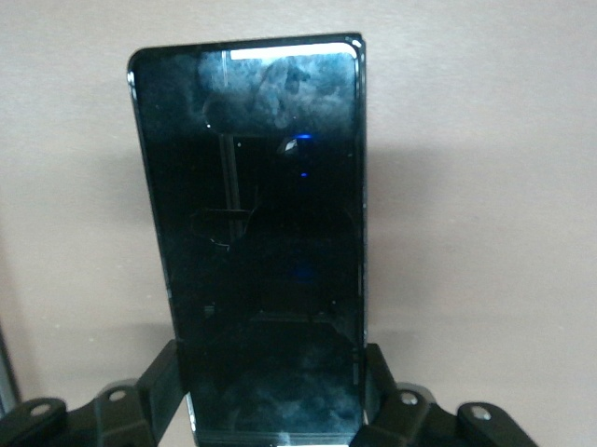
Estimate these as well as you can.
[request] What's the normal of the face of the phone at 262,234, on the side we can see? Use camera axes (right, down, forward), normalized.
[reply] (-0.10, 0.30, -0.95)
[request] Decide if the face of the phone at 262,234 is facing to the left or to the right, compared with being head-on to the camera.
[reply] Left.
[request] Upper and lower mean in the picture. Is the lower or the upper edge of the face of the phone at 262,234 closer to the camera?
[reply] Upper.
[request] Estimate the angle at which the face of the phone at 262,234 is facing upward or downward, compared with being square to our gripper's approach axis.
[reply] 11° down.
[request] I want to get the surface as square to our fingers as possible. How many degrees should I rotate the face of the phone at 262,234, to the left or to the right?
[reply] Turn it 6° right.
